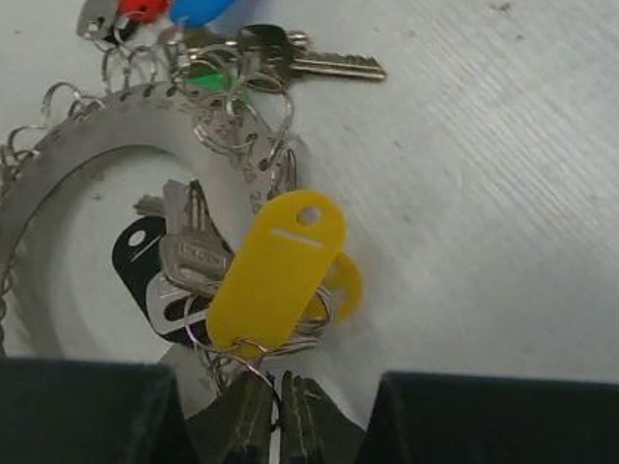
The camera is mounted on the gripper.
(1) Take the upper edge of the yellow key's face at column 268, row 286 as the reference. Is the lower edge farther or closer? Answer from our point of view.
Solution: farther
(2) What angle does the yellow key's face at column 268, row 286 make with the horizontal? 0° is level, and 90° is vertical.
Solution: 30°
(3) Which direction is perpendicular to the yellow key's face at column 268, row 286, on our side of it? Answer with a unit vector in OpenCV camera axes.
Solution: (0.00, 0.38, -0.92)
